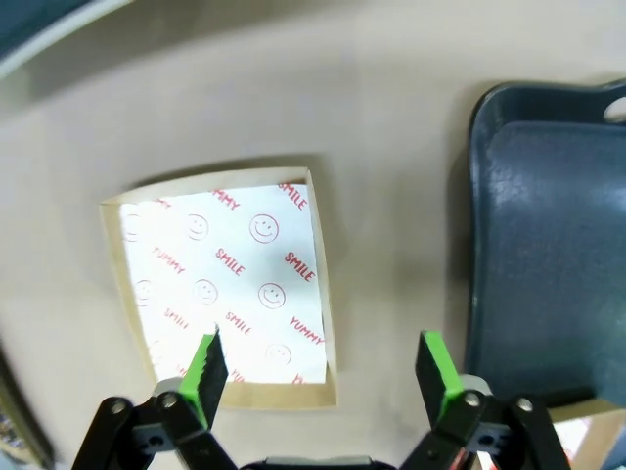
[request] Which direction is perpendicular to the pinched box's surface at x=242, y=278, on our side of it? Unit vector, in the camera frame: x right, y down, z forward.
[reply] [-0.11, 0.27, -0.96]
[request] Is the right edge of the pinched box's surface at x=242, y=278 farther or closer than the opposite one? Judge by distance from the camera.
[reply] closer
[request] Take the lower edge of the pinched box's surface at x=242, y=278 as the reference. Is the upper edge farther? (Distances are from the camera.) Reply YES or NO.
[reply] NO
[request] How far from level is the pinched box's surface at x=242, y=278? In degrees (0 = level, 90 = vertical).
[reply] 2°
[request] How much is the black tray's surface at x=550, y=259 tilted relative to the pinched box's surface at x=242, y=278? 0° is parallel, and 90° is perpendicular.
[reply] 2°
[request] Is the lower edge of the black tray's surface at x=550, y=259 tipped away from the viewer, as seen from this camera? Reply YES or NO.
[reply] YES
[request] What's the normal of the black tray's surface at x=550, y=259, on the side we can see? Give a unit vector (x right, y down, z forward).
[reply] [-0.13, 0.24, -0.96]
